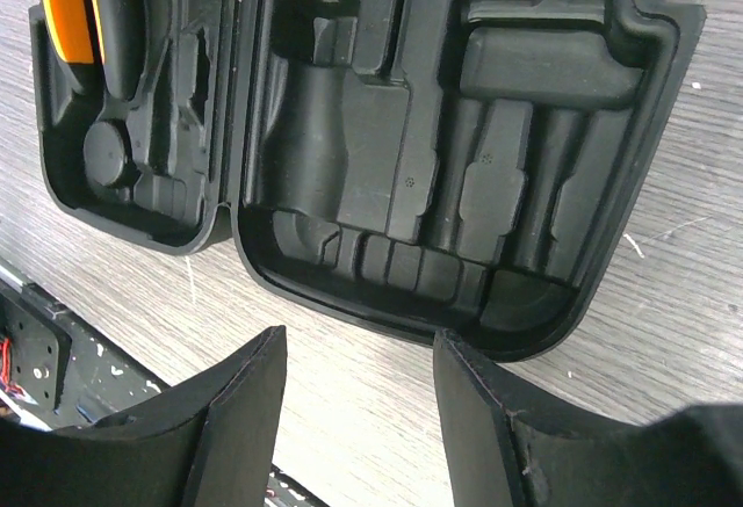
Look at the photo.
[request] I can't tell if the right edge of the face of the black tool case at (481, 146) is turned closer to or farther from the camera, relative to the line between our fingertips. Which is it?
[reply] closer to the camera
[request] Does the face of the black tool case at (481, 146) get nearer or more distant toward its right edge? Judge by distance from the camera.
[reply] nearer
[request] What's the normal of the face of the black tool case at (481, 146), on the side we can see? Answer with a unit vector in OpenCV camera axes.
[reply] (-0.47, 0.13, -0.87)
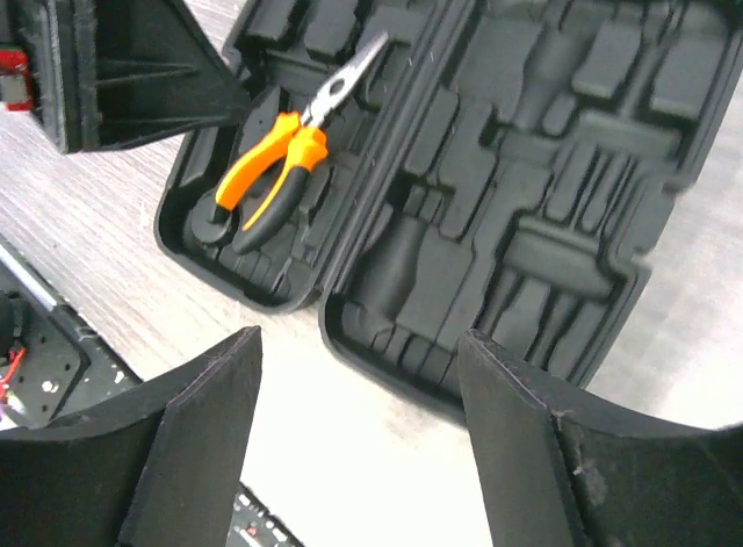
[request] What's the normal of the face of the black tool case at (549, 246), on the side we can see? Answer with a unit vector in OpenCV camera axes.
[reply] (-0.35, -0.17, -0.92)
